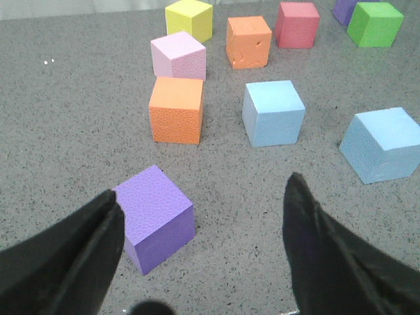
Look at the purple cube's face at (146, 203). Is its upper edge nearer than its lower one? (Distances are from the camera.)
No
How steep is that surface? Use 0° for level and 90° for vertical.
0°
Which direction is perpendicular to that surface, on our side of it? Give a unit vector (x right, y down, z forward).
(0.02, -0.66, -0.75)
